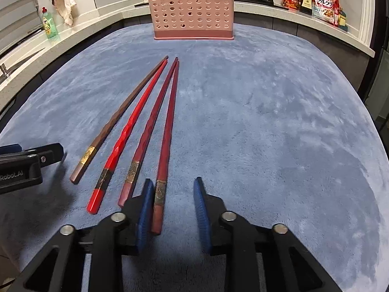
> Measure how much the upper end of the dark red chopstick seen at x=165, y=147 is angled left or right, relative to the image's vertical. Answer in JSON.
{"direction": "right", "degrees": 8}
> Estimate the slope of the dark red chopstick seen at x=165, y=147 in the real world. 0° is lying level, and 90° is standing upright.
0 deg
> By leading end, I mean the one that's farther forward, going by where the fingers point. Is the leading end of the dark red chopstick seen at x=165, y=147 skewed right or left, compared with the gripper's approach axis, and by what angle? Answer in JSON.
{"direction": "right", "degrees": 5}
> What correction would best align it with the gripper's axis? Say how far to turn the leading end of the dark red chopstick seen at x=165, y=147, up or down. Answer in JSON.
{"turn": "down", "degrees": 36}
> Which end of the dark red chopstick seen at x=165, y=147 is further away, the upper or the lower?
the upper end
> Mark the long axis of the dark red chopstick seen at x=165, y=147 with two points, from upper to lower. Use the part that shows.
x=178, y=60 and x=155, y=234
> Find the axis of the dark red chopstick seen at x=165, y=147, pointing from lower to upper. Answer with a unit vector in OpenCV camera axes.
[0.00, -0.79, 0.61]
